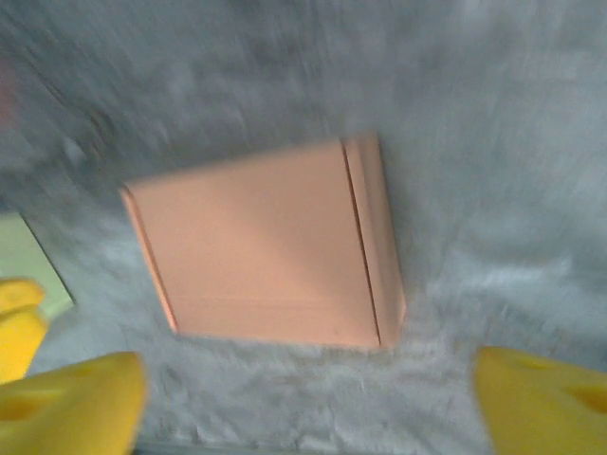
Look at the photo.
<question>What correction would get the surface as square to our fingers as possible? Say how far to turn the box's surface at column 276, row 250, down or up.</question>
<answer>turn it down by 5 deg</answer>
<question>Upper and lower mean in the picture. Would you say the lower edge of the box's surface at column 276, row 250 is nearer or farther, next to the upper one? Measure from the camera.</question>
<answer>farther</answer>
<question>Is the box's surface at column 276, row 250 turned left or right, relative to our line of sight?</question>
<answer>left</answer>
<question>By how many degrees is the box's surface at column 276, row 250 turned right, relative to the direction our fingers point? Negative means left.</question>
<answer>-25</answer>
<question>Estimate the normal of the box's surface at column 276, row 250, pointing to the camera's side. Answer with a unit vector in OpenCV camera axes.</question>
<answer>[-0.43, 0.32, -0.85]</answer>
